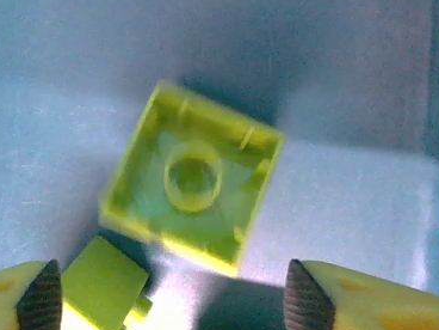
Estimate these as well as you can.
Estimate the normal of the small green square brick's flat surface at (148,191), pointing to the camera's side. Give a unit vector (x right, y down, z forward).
[-0.03, -0.01, -1.00]
